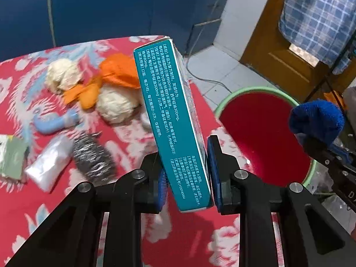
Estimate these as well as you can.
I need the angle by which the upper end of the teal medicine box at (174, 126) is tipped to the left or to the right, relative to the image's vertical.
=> 16° left
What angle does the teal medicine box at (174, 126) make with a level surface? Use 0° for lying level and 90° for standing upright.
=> 36°
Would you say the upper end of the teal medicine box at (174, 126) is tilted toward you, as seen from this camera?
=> yes
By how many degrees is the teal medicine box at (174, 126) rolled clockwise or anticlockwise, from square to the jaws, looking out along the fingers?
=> 16° anticlockwise
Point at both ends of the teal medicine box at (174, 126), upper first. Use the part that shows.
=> (152, 40) and (201, 209)
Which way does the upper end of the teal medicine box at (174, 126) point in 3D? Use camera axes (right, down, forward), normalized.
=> [-0.27, -0.94, -0.19]
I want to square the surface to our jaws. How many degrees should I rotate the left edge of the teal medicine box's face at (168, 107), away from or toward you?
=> turn it 2° toward me
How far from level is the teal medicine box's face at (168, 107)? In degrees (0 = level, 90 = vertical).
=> 47°
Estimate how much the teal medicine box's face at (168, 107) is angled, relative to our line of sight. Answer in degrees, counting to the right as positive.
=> -9
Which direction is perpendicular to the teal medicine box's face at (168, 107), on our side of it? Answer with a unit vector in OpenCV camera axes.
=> [-0.10, 0.24, -0.97]
